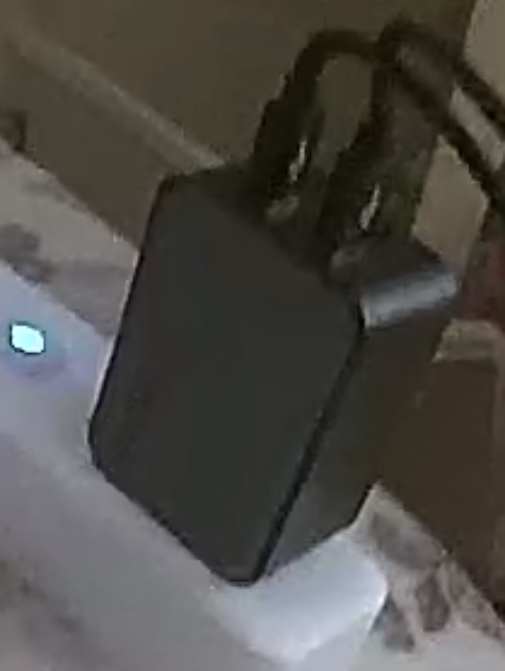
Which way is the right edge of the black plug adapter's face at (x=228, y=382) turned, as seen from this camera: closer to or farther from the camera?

closer to the camera

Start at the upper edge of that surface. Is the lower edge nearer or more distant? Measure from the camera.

more distant

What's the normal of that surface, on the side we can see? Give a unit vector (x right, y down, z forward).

x=-0.52, y=0.26, z=-0.81

